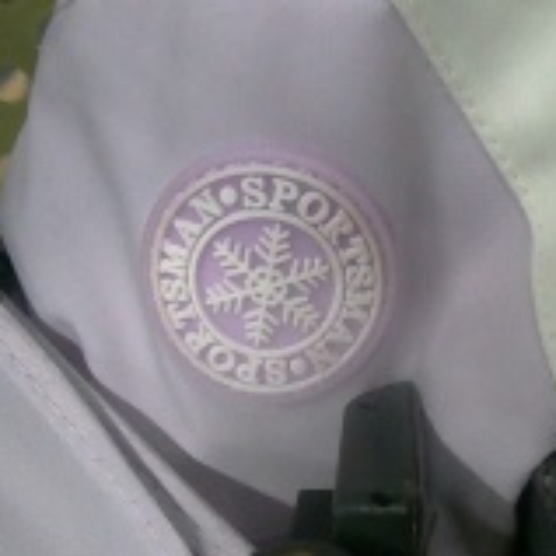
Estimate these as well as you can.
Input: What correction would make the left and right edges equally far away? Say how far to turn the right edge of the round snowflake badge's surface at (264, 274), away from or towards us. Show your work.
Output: Normal (right, down, forward): (-0.19, 0.02, -0.98)
Result: turn it away from us by 12 deg
